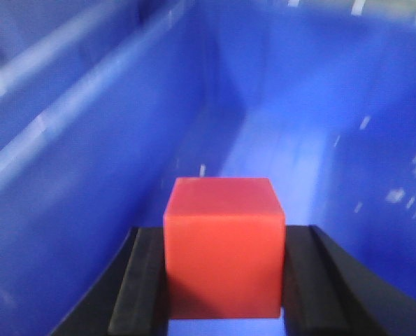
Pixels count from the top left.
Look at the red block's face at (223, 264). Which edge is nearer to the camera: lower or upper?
The upper edge
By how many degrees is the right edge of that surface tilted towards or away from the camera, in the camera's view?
Away from the camera by 6 degrees
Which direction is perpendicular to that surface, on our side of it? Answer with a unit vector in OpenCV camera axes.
[0.05, 0.35, -0.94]
